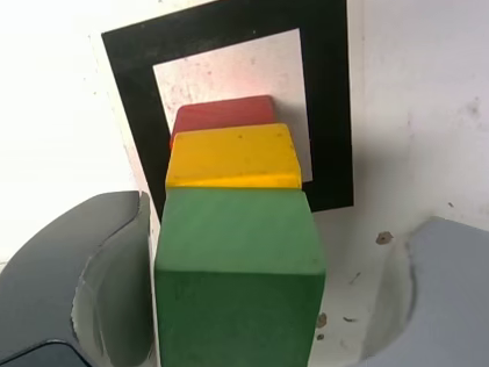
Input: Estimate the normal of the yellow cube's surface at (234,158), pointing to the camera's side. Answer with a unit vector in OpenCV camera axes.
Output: x=-0.03, y=-0.86, z=-0.50
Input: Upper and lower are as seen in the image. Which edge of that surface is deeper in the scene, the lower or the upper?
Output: upper
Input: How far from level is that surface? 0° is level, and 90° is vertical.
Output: 89 degrees
